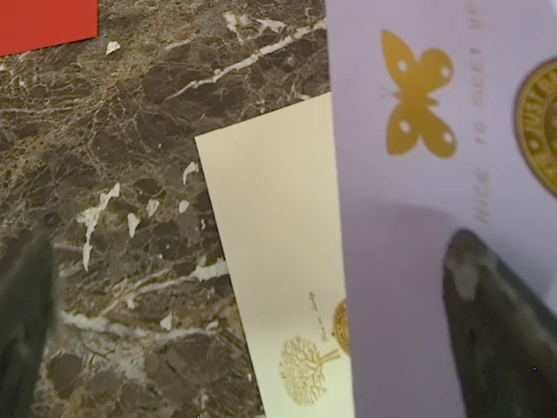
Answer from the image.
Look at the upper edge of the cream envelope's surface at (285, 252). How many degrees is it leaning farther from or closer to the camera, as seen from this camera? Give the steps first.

Normal (right, down, forward): [0.03, -0.27, -0.96]
Result: Farther by 12°

